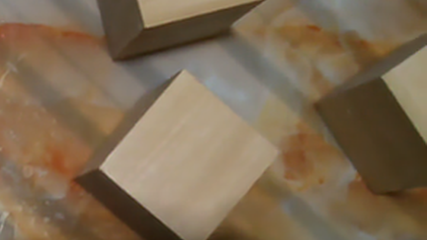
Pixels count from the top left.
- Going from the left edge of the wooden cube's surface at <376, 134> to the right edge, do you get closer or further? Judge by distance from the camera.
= closer
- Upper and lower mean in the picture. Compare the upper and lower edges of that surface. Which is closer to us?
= the upper edge
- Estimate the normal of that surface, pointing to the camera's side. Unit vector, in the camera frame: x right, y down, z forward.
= [-0.74, 0.52, -0.43]
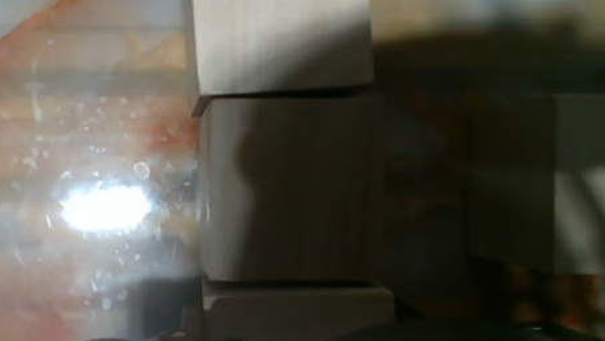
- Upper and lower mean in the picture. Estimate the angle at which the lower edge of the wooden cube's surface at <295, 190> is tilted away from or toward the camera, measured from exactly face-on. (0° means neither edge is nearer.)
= 0 deg
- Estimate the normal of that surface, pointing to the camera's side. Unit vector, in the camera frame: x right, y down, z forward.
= [0.20, -0.04, -0.98]
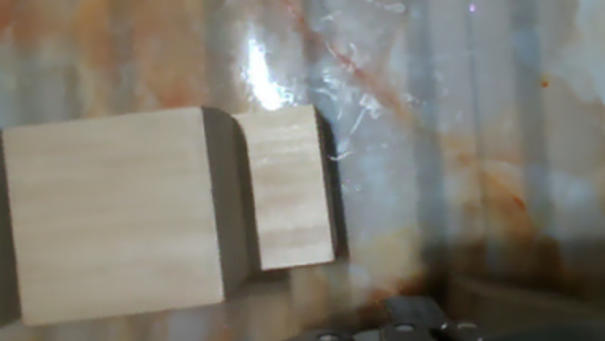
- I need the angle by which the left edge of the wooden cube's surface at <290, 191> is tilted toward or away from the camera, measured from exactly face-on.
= 6 deg away from the camera
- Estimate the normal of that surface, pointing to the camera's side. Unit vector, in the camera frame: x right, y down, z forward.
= [-0.09, 0.01, -1.00]
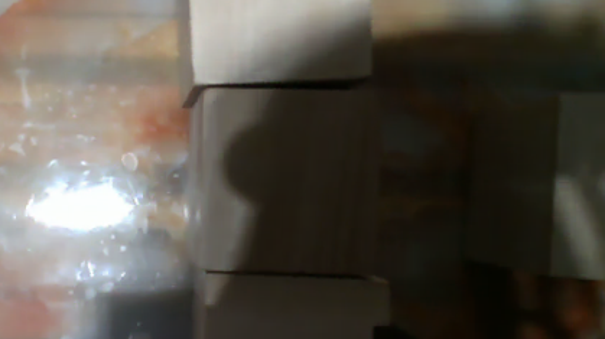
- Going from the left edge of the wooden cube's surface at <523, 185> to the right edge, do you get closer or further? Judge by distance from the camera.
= closer
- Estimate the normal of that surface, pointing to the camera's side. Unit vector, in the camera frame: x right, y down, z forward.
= [-0.97, -0.08, -0.22]
